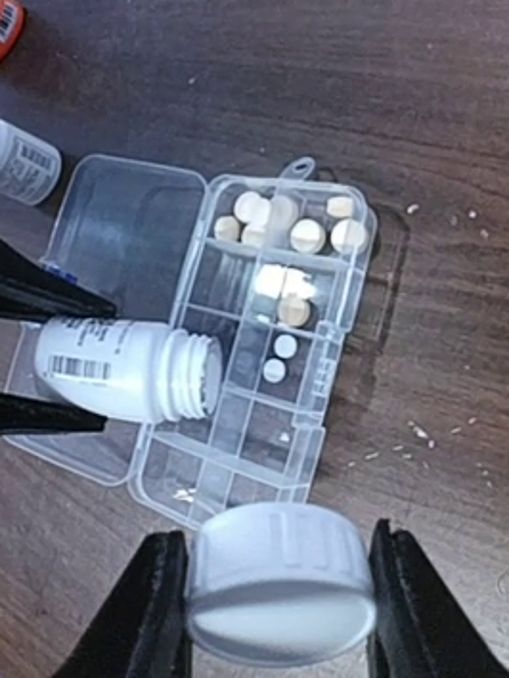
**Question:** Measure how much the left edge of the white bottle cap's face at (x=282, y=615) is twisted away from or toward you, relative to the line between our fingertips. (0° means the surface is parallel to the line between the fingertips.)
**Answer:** toward by 2°

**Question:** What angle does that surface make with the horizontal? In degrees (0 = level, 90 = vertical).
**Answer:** 51°

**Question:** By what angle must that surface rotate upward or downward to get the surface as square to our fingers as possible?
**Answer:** turn it down by 4°

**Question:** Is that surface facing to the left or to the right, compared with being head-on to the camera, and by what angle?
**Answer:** right by 4°

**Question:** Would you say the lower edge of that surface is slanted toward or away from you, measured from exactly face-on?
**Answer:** away

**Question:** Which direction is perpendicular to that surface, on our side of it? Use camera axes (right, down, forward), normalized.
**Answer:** x=0.01, y=0.51, z=-0.86

